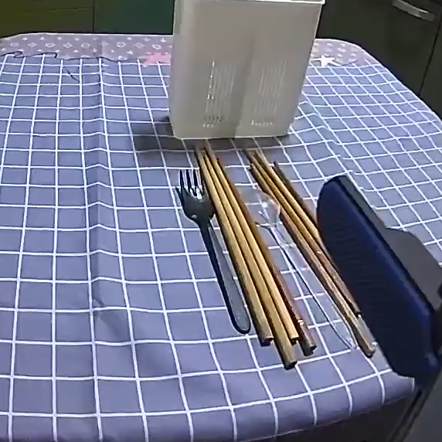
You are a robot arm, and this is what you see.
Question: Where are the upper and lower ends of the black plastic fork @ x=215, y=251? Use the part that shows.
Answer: x=183, y=169 and x=247, y=332

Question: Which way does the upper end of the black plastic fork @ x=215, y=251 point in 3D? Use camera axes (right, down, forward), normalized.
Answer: x=-0.31, y=-0.71, z=0.64

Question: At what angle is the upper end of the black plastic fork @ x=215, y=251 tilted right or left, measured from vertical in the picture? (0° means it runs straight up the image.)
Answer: 21 deg left

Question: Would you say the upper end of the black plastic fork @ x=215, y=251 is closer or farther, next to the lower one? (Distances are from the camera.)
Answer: Farther

